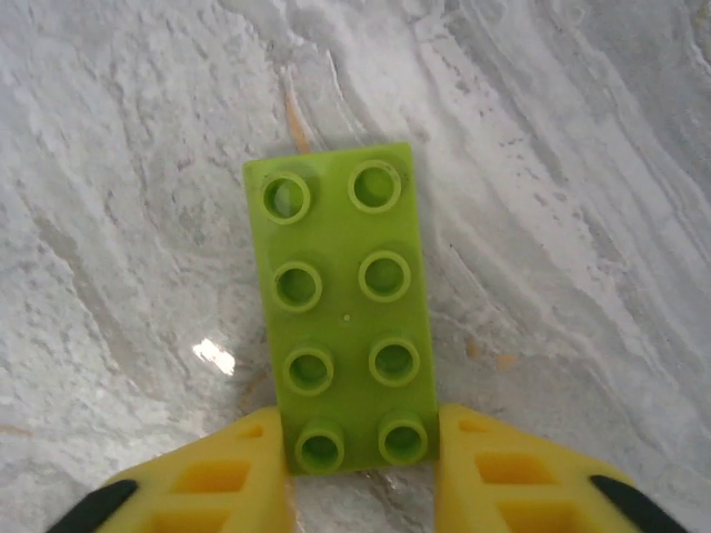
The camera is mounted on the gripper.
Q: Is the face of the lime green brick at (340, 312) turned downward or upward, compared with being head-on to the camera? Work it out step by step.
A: Normal (right, down, forward): (-0.01, 0.11, -0.99)
Result: down
